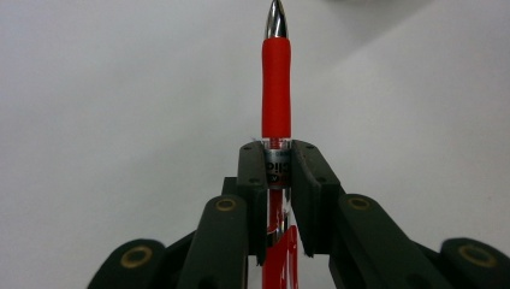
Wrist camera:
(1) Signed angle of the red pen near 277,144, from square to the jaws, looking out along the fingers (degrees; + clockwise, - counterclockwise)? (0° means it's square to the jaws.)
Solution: -2
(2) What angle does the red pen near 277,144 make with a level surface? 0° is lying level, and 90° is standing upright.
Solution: 13°
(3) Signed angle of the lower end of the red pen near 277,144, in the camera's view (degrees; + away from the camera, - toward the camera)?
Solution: 0
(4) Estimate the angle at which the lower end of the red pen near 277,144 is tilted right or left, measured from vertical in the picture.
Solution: Right by 2°
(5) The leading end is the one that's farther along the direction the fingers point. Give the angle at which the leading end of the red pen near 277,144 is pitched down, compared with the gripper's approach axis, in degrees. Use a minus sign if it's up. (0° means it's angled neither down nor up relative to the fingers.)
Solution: -73
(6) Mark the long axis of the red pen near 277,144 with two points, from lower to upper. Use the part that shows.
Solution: 281,288 and 273,0
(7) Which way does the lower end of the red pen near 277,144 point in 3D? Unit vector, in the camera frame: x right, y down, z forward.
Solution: x=0.03, y=1.00, z=0.00
